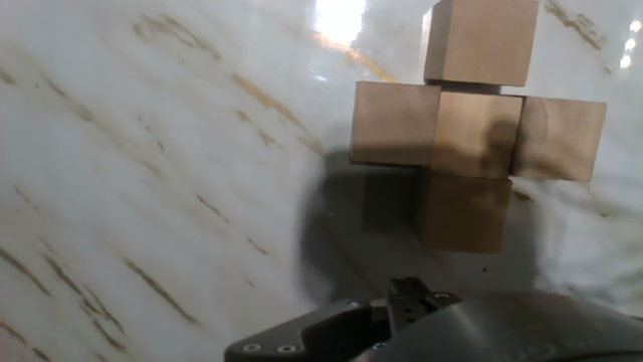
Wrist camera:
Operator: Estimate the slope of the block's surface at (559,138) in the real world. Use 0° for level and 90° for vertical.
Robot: 2°
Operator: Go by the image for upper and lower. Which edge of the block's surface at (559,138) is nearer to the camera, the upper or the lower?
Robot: The upper edge
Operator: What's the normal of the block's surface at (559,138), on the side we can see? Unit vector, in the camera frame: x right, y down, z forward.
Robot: [-0.07, 0.21, -0.97]
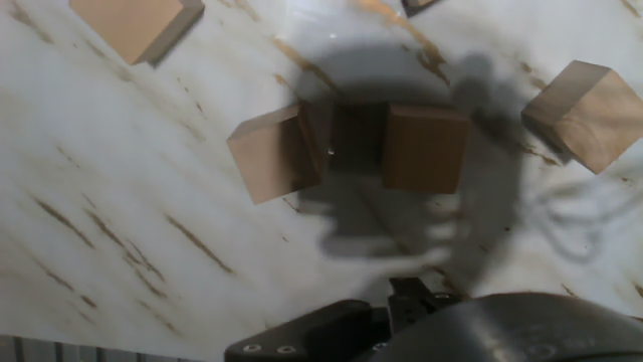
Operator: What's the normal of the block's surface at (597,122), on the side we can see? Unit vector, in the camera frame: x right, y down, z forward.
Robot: [-0.08, 0.33, -0.94]
